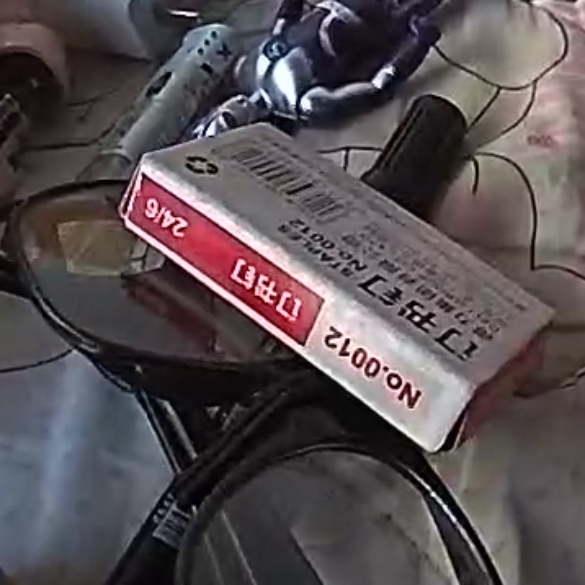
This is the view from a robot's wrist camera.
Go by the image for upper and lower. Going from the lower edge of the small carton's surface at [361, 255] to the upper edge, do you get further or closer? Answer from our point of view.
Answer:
Further.
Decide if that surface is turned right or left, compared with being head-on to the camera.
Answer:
Right.
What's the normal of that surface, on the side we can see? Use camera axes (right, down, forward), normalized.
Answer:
x=0.26, y=-0.75, z=-0.61
